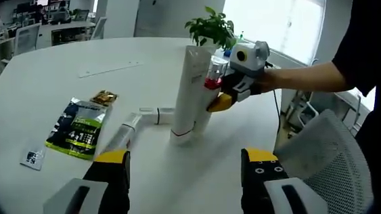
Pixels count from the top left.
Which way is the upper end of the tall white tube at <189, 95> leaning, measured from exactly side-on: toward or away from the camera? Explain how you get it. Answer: Ends: upper <199, 47>; lower <179, 144>
Axis, lower to upper (right, down, forward): [0.17, -0.81, -0.56]
Result: toward the camera
